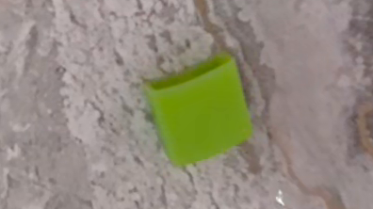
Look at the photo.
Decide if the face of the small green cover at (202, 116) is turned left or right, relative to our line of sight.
Right

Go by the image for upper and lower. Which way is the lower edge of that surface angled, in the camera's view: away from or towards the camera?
Away

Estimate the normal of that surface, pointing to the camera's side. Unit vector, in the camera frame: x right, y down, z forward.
(0.27, 0.28, -0.92)

